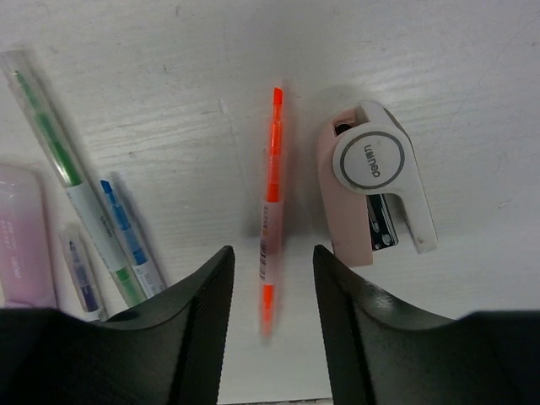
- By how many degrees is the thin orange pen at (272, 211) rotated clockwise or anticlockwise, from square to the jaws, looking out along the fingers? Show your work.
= Ends: upper (278, 88); lower (266, 336)
Axis, lower to upper (right, down, forward): (0.04, -0.87, -0.48)
Fingers: (0.01, -0.76, 0.65)
Result: Clockwise by 3°.
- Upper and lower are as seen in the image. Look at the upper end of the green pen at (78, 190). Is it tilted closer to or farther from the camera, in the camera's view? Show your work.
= Ends: upper (6, 51); lower (137, 304)
Axis, lower to upper (right, down, forward): (-0.16, -0.86, -0.49)
Result: Closer.
